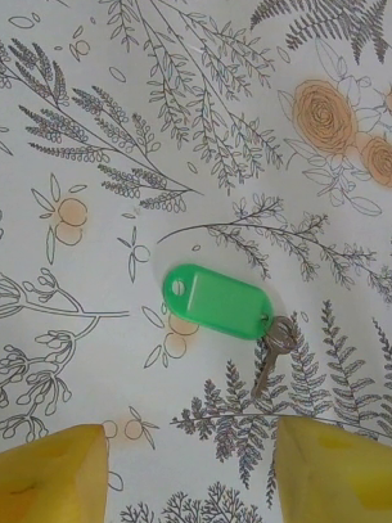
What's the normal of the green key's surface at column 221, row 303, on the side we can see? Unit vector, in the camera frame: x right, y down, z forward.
[0.40, -0.15, -0.90]
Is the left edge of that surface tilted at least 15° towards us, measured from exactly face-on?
Yes.
